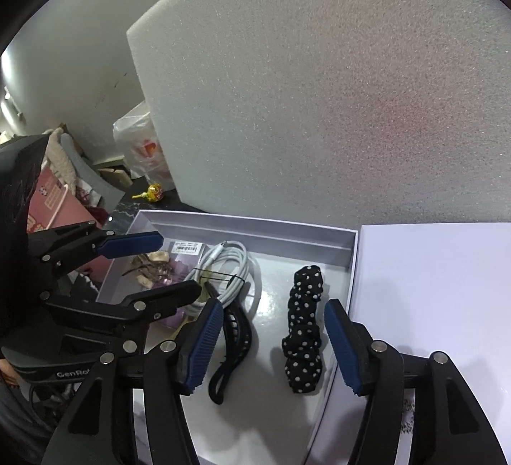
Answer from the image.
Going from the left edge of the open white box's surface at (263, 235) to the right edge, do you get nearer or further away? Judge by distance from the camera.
nearer
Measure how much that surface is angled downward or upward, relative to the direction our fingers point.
downward by 43 deg
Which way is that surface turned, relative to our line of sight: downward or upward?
downward
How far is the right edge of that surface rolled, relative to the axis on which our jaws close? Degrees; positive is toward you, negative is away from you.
17
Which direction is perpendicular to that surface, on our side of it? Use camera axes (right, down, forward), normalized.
[-0.33, 0.78, -0.53]
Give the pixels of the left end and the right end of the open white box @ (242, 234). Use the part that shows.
(130, 218) and (353, 251)
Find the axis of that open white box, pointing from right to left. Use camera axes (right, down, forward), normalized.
[-0.92, -0.13, 0.37]
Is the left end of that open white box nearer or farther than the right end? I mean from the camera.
farther
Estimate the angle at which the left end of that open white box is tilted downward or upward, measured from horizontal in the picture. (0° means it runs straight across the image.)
upward by 8 deg
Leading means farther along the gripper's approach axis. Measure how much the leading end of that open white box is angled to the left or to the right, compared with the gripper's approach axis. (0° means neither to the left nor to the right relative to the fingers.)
to the left by 72 deg
